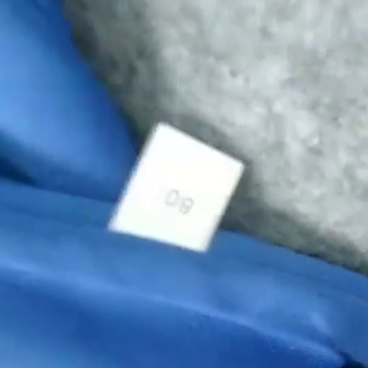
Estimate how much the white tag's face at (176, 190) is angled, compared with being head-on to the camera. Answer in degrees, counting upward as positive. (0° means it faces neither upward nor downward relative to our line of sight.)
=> -12
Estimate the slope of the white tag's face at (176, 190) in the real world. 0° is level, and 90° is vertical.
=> 28°.
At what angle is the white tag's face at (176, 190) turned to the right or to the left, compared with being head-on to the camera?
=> Left by 3°.
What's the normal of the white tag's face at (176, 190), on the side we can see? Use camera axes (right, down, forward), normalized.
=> [-0.05, 0.20, -0.98]
